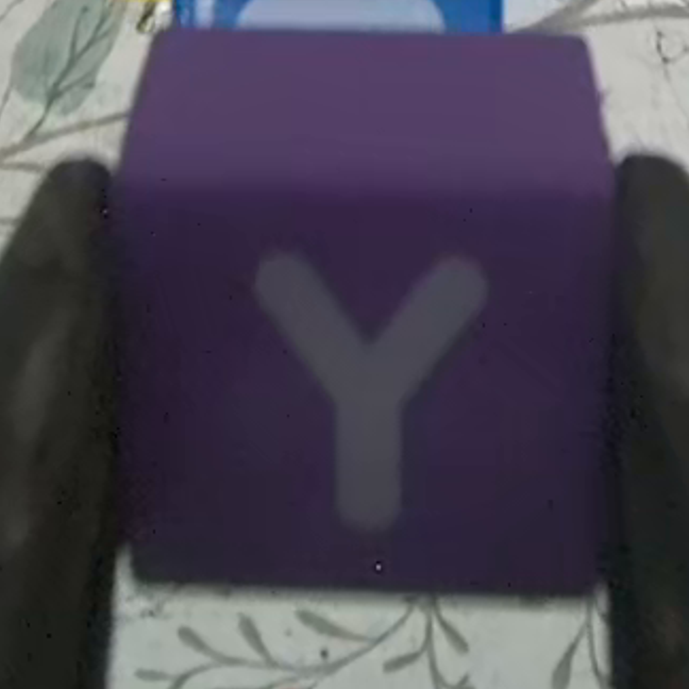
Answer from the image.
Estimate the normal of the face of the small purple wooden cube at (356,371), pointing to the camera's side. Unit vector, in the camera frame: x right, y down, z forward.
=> [-0.04, 0.66, -0.75]
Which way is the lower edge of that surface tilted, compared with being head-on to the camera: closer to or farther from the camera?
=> Farther.
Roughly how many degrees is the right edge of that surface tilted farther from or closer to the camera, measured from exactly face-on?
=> Closer by 3°.
